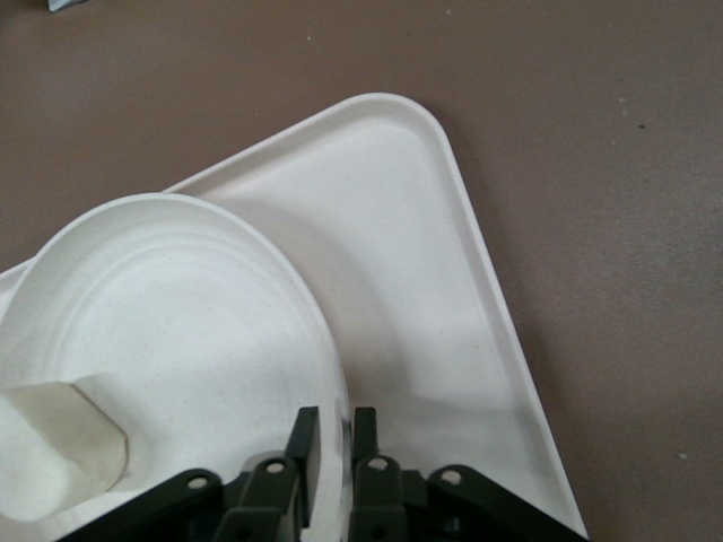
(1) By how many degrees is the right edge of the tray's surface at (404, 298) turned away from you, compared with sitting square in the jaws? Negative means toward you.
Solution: -20
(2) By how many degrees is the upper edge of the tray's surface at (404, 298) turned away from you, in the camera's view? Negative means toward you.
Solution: 2
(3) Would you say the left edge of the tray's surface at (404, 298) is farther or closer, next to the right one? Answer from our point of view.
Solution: Farther
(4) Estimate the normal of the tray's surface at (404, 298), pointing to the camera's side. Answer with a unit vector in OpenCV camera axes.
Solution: [-0.35, -0.09, -0.93]
